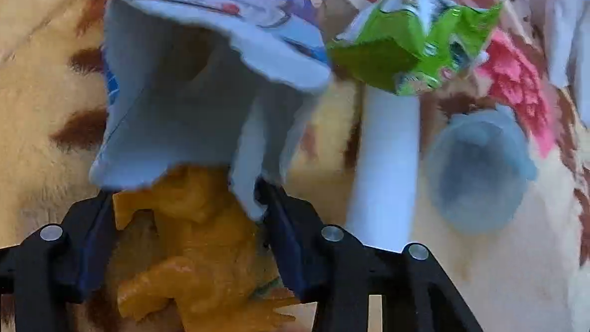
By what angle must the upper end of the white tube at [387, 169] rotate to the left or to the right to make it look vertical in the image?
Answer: turn it left by 7°
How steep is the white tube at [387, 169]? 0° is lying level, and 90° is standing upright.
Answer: 3°
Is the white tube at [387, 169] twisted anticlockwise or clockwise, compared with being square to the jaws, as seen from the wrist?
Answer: clockwise
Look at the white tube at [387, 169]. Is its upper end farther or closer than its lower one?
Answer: farther
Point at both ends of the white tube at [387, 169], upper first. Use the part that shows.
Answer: [393, 87] and [373, 249]
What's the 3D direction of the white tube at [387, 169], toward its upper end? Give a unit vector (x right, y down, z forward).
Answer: (0.25, -0.88, 0.41)
